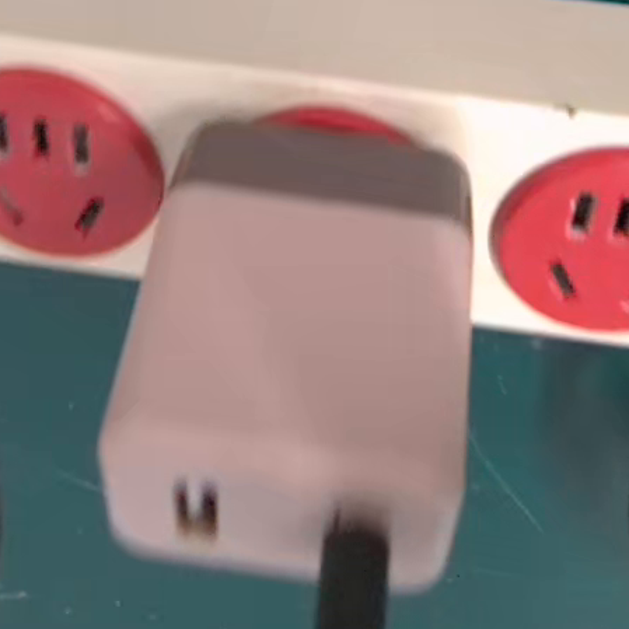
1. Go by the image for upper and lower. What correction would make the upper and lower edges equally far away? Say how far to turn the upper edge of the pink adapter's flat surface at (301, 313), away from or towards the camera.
Turn it 27 degrees towards the camera
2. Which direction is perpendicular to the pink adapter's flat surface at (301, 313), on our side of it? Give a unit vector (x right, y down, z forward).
[0.02, -0.45, -0.89]
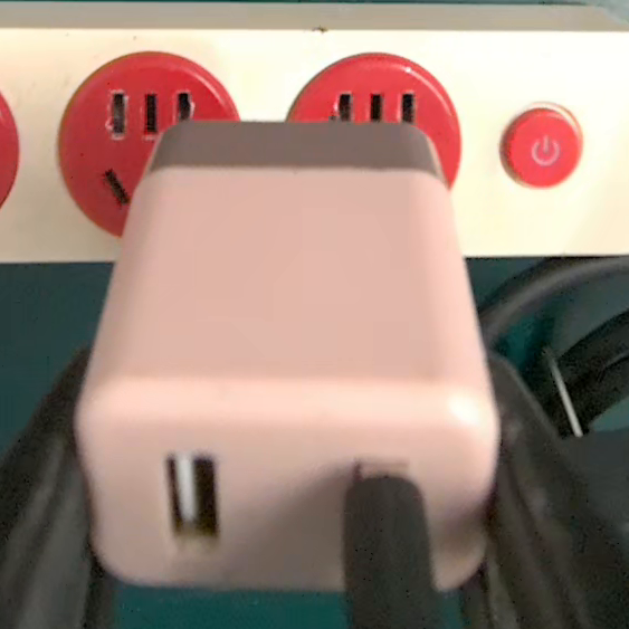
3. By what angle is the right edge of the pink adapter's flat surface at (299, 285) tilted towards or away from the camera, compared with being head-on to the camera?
1 degree away
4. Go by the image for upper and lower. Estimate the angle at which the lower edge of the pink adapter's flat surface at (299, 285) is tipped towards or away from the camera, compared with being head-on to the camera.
43 degrees towards
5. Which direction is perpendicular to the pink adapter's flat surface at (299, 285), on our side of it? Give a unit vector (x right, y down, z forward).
[0.03, -0.66, -0.75]
